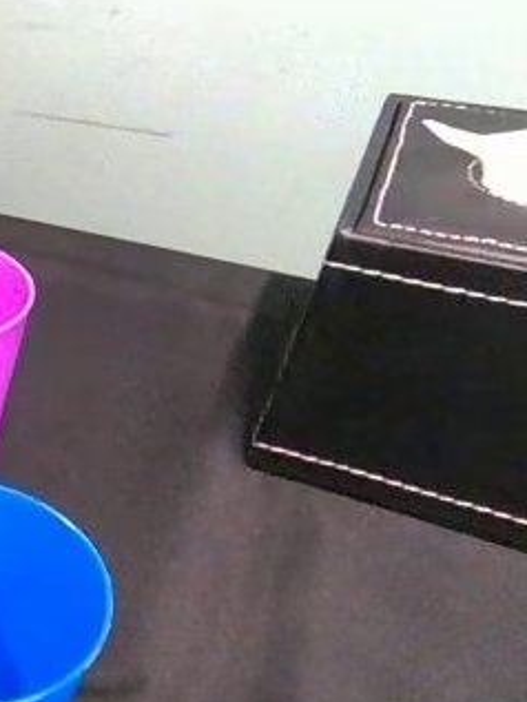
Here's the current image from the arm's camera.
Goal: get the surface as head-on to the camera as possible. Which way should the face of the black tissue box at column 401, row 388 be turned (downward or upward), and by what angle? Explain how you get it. Normal (right, down, forward): x=-0.17, y=0.53, z=-0.83
Result: Turn it 34° up.
